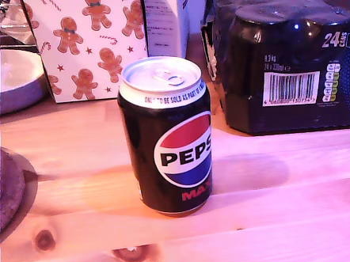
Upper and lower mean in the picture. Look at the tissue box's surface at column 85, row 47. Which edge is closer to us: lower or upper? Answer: Upper
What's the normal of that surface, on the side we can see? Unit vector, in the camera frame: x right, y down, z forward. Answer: (0.13, 0.52, -0.84)
